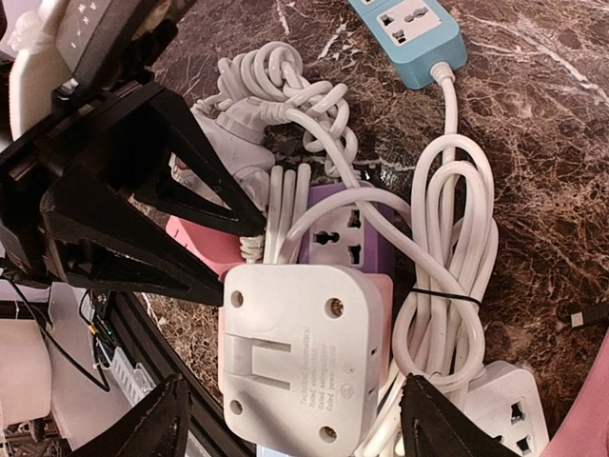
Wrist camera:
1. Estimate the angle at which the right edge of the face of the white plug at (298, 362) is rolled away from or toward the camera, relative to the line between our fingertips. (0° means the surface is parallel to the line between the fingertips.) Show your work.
Normal (right, down, forward): x=-0.49, y=-0.13, z=-0.86
Line between the fingertips: x=1.00, y=-0.01, z=0.02
Result: 31° toward the camera.
